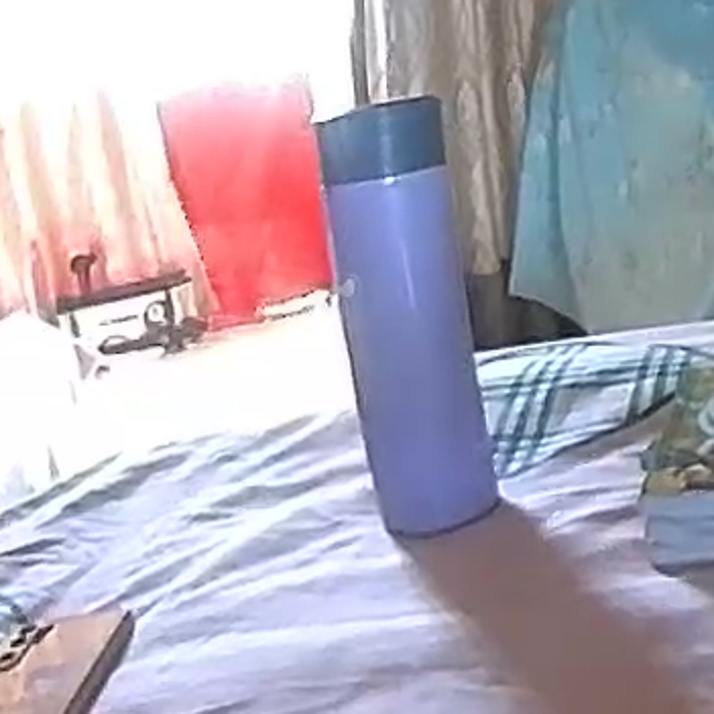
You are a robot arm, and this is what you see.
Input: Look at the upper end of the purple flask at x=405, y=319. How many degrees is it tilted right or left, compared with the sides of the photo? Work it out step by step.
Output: Ends: upper x=374, y=104; lower x=449, y=532
Result: Left by 10°.
